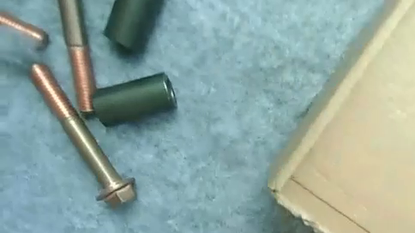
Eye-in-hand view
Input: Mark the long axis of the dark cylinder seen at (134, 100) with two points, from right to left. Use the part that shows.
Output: (173, 89) and (94, 112)
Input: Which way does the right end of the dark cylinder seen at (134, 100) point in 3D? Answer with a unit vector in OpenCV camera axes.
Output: (0.95, -0.30, -0.11)
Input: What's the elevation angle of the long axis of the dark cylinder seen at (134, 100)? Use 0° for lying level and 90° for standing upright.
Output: 2°.
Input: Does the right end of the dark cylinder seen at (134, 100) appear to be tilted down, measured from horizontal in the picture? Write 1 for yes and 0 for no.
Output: 0
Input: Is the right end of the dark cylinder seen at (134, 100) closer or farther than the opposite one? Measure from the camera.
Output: Closer.
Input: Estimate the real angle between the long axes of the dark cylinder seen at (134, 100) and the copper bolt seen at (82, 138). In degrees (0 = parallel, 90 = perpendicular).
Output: 76°.
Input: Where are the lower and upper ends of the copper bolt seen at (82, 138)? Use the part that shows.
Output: (125, 204) and (33, 64)
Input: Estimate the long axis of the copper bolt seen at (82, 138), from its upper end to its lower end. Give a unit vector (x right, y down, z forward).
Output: (0.51, 0.85, -0.15)
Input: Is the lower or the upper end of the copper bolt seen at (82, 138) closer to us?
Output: Lower.
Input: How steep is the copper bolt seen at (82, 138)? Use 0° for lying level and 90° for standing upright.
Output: 6°.
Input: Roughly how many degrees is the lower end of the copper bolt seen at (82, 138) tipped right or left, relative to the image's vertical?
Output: Right by 33°.
